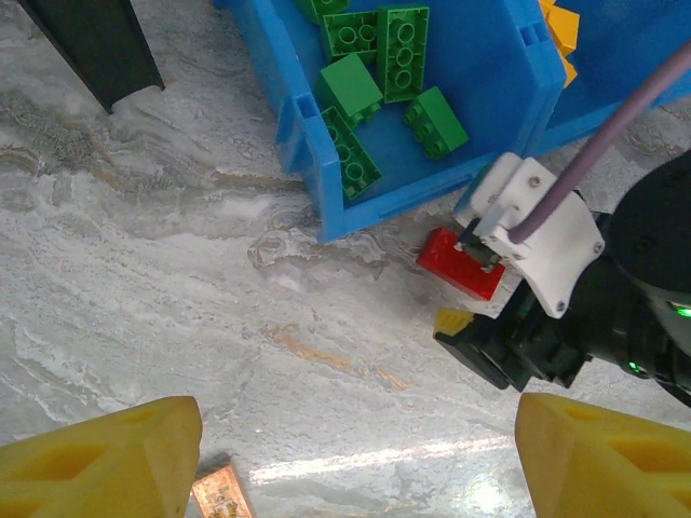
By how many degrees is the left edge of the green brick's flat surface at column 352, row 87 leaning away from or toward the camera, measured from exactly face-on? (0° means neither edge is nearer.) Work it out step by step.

Normal (right, down, forward): (0.20, -0.06, -0.98)
Result: toward by 14°

